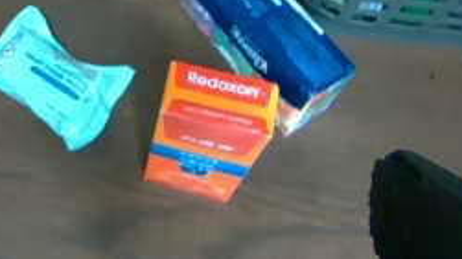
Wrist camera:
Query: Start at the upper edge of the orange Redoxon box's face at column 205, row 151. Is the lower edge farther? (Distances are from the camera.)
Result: yes
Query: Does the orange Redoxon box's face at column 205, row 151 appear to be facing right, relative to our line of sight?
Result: no
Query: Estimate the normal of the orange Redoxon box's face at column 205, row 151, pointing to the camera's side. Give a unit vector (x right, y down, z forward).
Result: x=-0.16, y=0.90, z=-0.41
